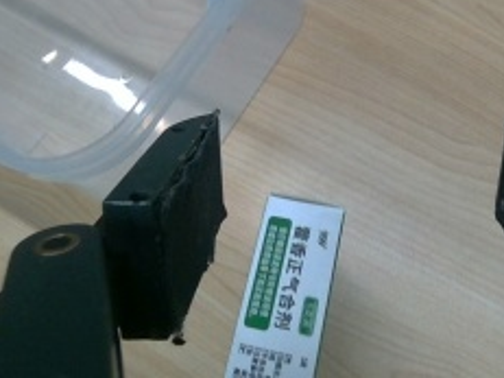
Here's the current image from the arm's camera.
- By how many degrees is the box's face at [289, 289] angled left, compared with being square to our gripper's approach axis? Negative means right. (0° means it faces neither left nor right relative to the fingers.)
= 3
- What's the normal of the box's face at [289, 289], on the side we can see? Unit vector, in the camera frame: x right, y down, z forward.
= [-0.17, -0.27, -0.95]
